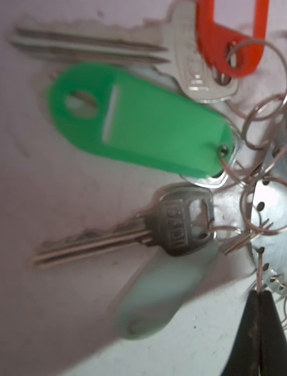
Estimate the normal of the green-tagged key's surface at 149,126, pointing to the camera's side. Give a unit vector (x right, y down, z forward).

[0.08, 0.33, -0.94]

